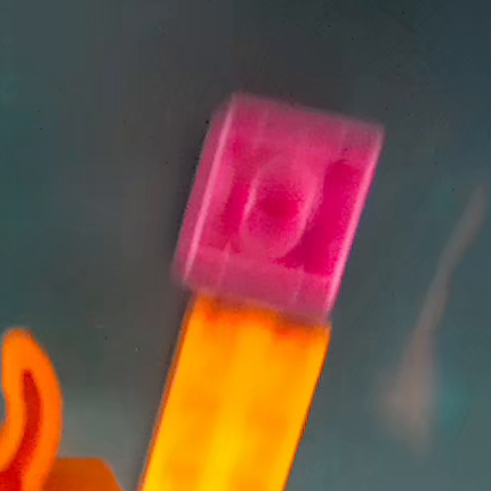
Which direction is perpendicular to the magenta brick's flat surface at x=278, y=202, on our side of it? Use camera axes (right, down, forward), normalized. (0.18, 0.04, -0.98)
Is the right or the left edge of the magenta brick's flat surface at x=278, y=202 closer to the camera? left
